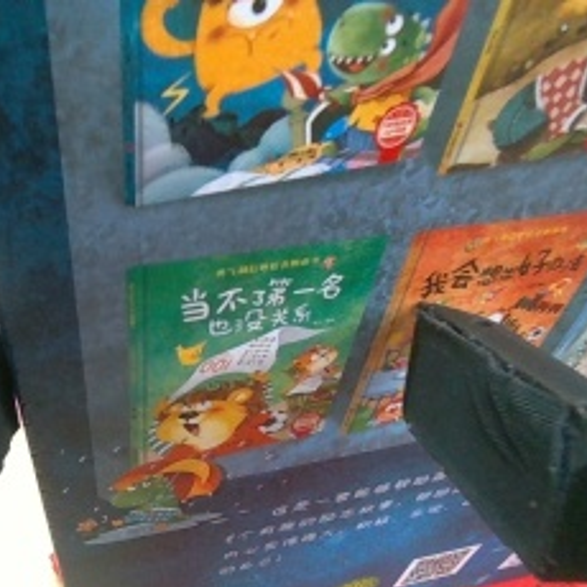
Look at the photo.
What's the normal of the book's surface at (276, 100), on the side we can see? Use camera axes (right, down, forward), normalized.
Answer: (0.40, 0.57, -0.72)
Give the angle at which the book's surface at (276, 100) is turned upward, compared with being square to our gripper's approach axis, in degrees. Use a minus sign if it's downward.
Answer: -19
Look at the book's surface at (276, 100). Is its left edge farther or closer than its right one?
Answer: closer
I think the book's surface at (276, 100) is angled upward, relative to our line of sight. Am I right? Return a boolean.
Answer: false
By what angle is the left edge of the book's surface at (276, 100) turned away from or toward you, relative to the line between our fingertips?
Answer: toward by 12 degrees
